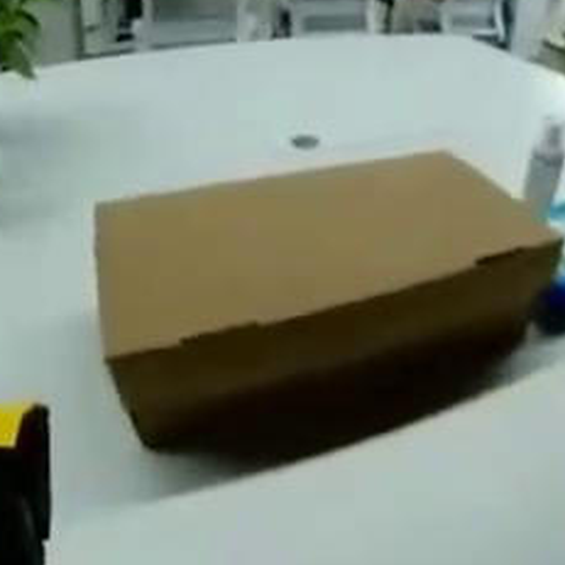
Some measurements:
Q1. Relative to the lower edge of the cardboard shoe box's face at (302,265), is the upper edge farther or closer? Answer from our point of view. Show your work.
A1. Normal (right, down, forward): x=-0.02, y=-0.77, z=-0.64
Result: farther

